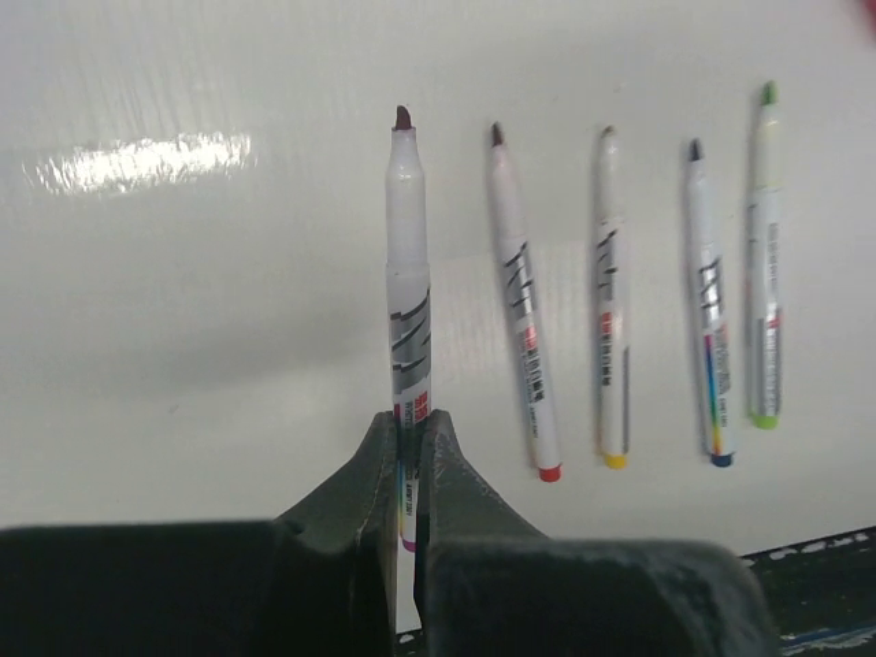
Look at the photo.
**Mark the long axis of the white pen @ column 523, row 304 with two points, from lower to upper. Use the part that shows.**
column 551, row 481 and column 494, row 123

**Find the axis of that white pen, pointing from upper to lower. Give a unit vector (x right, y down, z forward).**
x=0.20, y=0.93, z=0.30

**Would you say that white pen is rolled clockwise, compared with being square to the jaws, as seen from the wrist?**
no

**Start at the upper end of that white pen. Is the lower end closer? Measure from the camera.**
no

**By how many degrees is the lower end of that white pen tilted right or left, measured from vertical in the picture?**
right by 9 degrees

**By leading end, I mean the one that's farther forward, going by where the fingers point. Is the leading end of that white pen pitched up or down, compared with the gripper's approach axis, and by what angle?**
up by 61 degrees

